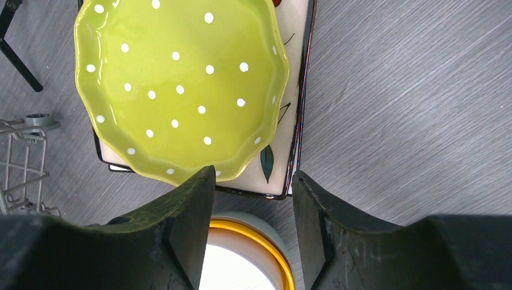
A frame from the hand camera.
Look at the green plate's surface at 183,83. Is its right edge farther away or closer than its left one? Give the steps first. Normal (right, down, forward): x=-0.26, y=0.26, z=-0.93
Result: Closer.
